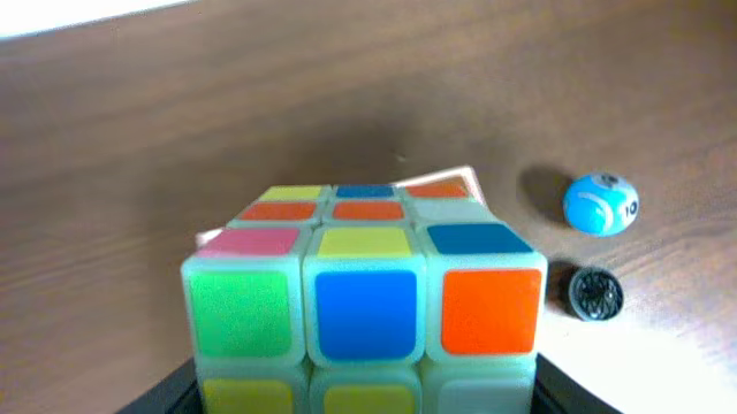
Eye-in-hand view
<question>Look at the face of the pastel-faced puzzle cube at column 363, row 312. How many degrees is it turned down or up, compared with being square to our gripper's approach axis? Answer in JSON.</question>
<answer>{"direction": "up", "degrees": 12}</answer>
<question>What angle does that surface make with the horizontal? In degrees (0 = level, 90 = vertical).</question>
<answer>28 degrees</answer>
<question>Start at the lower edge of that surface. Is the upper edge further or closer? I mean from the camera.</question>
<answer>closer</answer>
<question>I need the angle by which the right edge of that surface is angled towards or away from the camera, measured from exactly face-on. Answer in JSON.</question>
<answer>{"direction": "none", "degrees": 0}</answer>
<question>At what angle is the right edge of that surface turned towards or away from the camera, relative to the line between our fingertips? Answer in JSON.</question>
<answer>{"direction": "away", "degrees": 1}</answer>
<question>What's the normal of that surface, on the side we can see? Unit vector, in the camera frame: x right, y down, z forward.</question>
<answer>(0.00, 0.25, -0.97)</answer>
